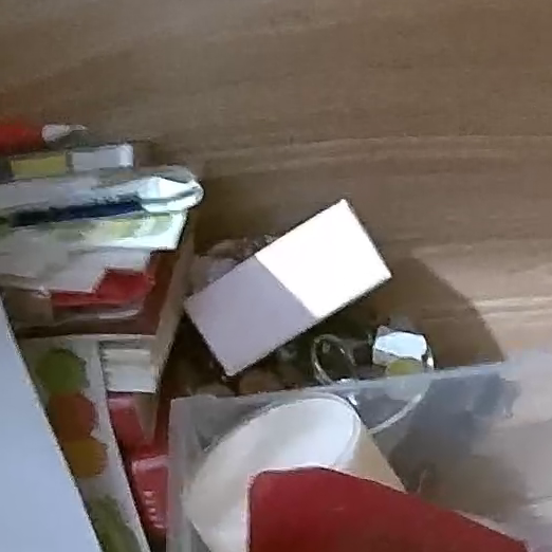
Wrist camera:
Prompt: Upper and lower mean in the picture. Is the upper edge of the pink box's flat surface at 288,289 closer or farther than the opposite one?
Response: closer

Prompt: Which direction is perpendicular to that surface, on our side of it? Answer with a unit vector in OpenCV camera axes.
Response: [-0.04, 0.14, -0.99]

